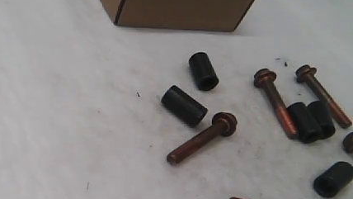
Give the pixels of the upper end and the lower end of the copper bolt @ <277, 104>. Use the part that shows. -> <259, 70> and <295, 138>
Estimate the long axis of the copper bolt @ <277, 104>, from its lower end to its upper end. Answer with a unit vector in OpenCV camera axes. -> (-0.24, -0.73, 0.64)
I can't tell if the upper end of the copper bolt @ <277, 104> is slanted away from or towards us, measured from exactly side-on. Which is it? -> Away
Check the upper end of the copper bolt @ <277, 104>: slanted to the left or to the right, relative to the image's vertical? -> Left
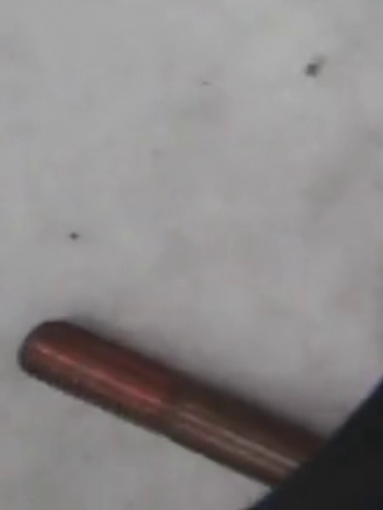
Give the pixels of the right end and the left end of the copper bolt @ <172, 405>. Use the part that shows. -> <308, 469> and <28, 335>
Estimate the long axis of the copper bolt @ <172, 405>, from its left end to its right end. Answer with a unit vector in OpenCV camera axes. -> (0.84, 0.45, -0.30)
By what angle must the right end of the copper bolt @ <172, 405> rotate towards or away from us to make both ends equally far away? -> Turn it away from us by 14 degrees
